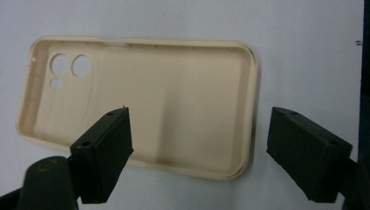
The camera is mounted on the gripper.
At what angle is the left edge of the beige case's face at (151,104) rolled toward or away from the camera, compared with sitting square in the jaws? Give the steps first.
Normal (right, down, forward): x=-0.22, y=-0.11, z=-0.97
Line between the fingertips: x=1.00, y=0.00, z=0.00
Result: 13° away from the camera
